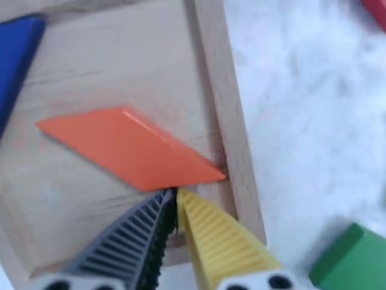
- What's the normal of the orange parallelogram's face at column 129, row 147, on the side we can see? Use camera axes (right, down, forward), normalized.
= (-0.04, 0.31, -0.95)
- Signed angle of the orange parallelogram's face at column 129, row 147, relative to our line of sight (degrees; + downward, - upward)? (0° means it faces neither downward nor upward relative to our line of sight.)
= 19
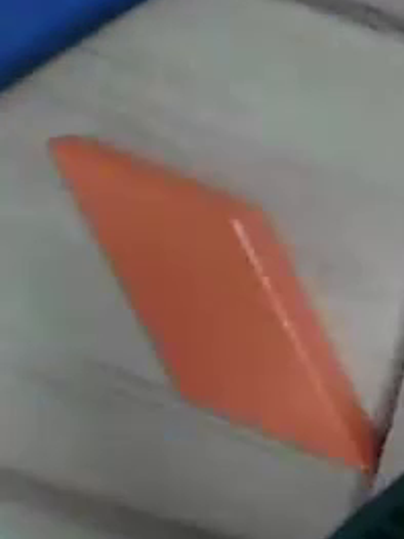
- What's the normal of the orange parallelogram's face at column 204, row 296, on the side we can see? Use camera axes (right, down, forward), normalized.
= (-0.58, 0.26, -0.77)
